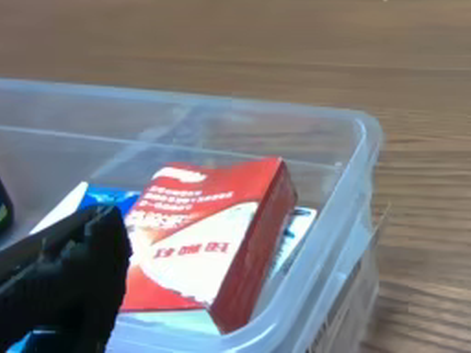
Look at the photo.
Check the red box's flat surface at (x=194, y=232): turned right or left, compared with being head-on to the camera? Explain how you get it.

Normal (right, down, forward): x=-0.33, y=-0.77, z=-0.54
Result: Left.

